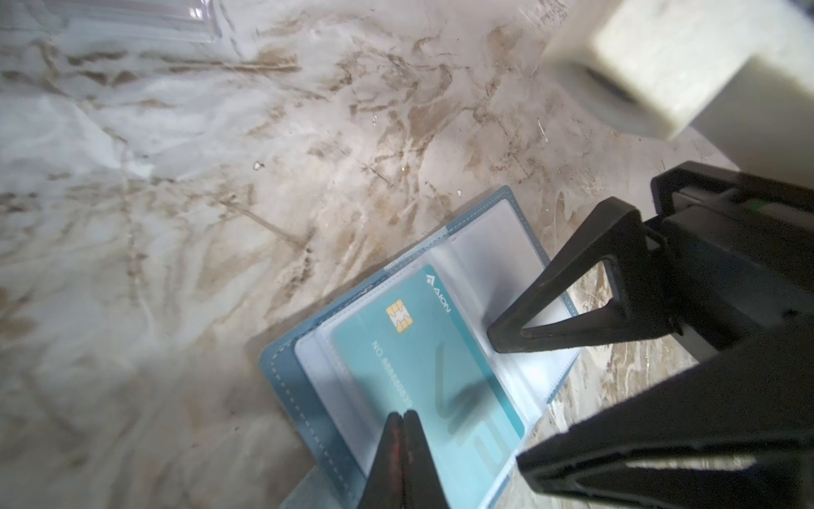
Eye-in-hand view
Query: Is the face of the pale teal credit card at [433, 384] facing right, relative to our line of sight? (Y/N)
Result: Y
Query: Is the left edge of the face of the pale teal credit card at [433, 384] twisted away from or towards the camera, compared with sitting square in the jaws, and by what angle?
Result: towards by 28 deg
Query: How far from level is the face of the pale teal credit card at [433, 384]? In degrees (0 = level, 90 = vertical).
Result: 1 deg
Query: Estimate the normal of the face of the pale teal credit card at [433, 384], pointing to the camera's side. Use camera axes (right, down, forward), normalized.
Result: [0.48, -0.29, -0.83]
